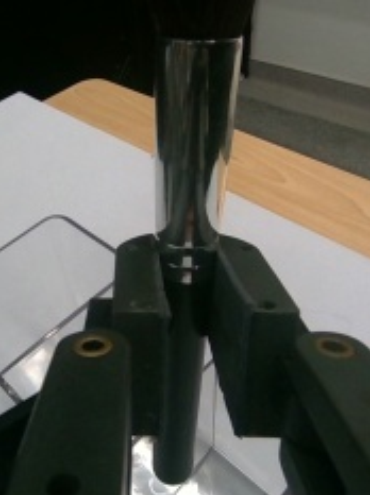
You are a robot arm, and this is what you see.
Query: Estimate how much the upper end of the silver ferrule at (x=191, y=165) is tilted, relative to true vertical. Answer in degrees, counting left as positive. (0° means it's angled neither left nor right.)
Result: -3
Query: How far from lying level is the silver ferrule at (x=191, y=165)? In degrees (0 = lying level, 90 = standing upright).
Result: 76 degrees
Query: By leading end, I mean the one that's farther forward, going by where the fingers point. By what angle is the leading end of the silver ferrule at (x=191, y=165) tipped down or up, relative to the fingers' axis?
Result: Down by 75 degrees
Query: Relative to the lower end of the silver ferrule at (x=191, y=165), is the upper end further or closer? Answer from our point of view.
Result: Closer
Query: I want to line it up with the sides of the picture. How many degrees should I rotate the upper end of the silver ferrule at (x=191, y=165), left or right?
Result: Turn it left by 1 degree
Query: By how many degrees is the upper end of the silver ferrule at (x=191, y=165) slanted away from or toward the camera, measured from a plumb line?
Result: Away by 13 degrees
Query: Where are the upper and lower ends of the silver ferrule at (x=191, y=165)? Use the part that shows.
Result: (x=195, y=38) and (x=188, y=281)
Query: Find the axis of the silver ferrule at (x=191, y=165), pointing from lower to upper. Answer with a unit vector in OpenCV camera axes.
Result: x=0.02, y=-0.85, z=-0.53
